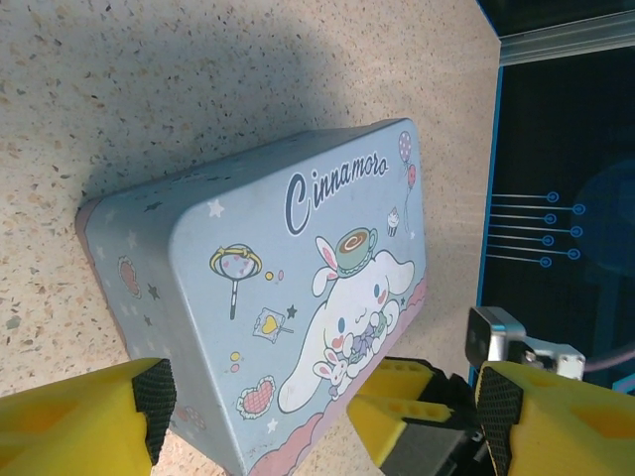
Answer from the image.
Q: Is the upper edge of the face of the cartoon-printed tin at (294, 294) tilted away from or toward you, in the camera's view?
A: Toward me
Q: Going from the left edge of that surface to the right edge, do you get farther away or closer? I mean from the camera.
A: Farther away
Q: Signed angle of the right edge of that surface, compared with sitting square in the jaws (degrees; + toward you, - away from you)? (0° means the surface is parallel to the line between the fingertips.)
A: -53
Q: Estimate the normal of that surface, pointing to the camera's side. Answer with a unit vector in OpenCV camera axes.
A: x=0.78, y=0.11, z=-0.61
